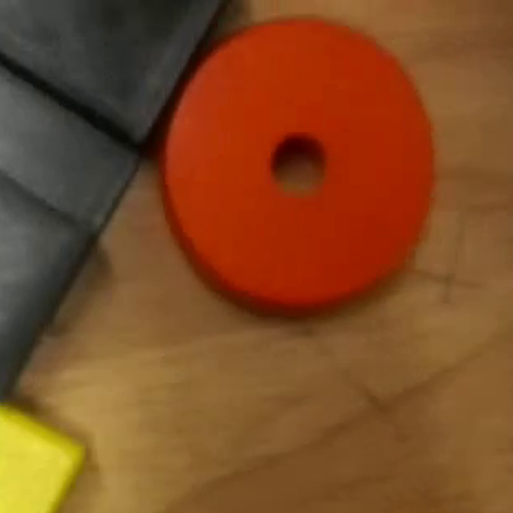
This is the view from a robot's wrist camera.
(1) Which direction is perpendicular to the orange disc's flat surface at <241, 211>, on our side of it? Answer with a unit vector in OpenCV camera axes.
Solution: [0.13, -0.03, -0.99]
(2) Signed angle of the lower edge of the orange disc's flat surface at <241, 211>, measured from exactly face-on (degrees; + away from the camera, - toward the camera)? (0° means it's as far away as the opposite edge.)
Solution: -4
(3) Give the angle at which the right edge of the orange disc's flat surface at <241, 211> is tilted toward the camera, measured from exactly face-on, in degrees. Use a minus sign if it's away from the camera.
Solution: -7
